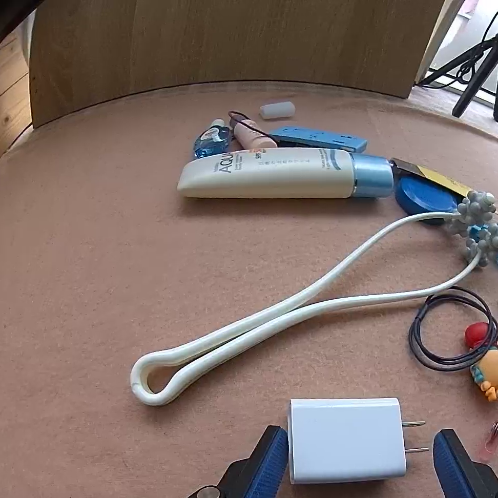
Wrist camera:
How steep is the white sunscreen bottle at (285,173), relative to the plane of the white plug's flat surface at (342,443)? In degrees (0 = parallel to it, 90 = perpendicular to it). 1°.
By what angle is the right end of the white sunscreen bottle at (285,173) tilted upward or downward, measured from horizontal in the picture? Upward by 1°.
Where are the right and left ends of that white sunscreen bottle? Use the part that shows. (393,179) and (177,181)
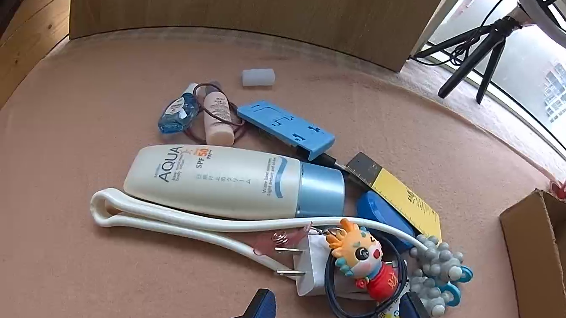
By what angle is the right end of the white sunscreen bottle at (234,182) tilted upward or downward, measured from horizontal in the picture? Downward by 8°.
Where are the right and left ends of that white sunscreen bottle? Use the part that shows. (345,199) and (125,170)
